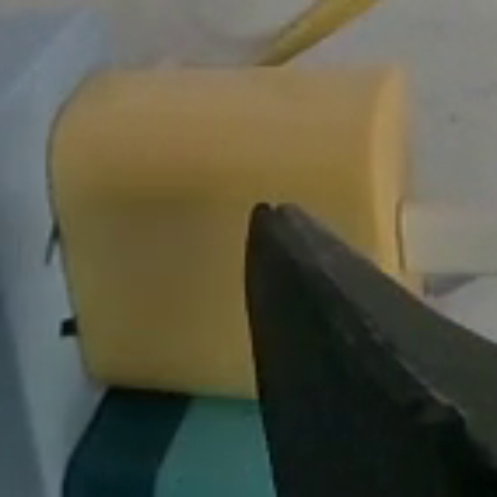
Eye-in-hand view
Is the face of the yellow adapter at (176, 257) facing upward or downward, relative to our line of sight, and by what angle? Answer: Down by 30 degrees.
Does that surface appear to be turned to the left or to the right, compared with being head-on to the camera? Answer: Left.
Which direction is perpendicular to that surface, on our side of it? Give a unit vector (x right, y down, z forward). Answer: [-0.20, 0.48, -0.86]
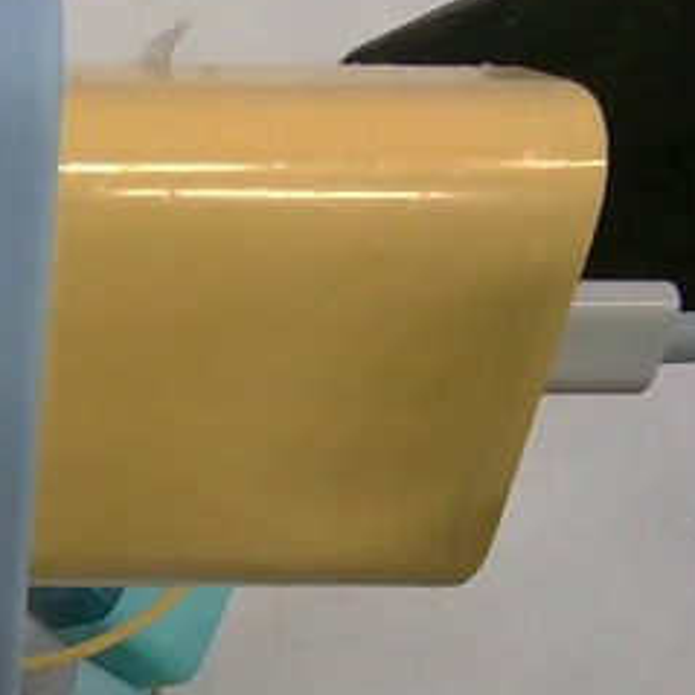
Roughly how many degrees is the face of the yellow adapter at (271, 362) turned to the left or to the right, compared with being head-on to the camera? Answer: Right by 15 degrees.
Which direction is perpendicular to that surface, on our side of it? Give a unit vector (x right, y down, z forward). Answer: [0.30, 0.27, -0.91]
